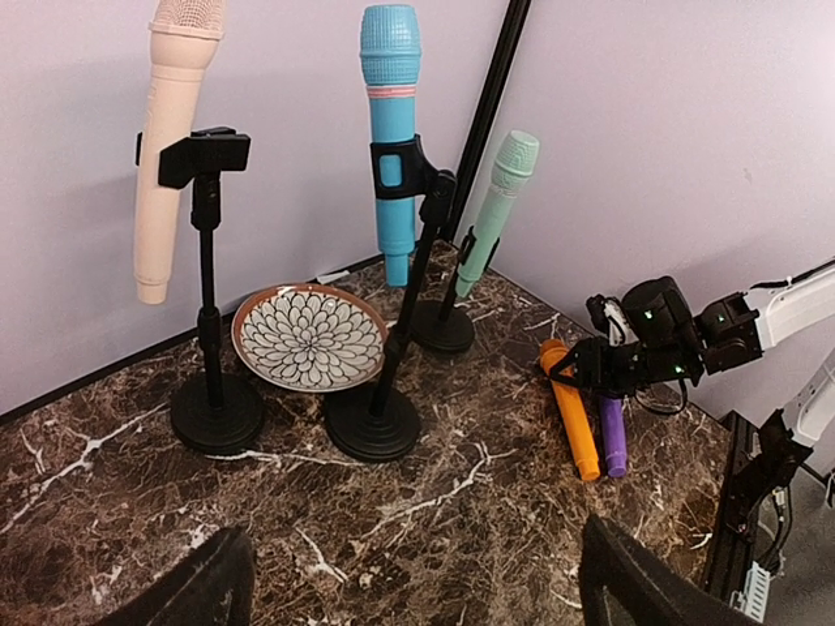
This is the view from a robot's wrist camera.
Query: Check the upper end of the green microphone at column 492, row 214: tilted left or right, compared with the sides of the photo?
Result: Right
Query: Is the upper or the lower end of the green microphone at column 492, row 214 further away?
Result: Lower
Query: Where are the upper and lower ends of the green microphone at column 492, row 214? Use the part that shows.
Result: column 526, row 132 and column 458, row 296
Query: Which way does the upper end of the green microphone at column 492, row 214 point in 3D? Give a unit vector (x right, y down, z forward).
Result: x=0.24, y=-0.68, z=-0.70
